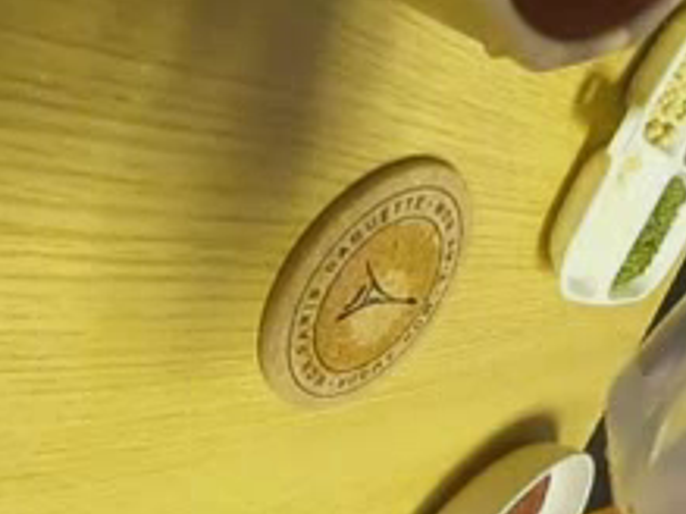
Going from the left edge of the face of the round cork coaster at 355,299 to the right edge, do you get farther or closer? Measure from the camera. farther
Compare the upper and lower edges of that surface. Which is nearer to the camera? the upper edge
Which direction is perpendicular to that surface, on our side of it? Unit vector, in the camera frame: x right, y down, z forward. [0.70, 0.45, -0.55]
